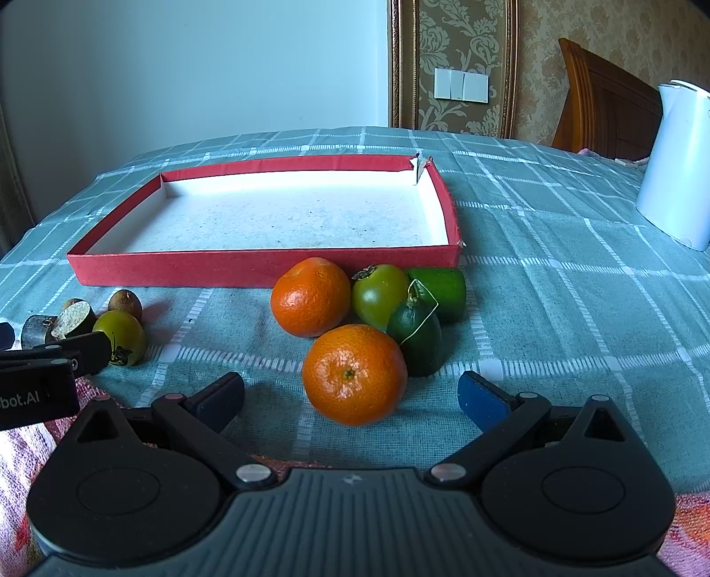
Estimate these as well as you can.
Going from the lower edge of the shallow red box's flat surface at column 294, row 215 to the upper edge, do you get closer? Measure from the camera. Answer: No.
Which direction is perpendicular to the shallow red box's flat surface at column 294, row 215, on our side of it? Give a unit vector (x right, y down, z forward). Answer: x=0.00, y=-0.75, z=-0.66
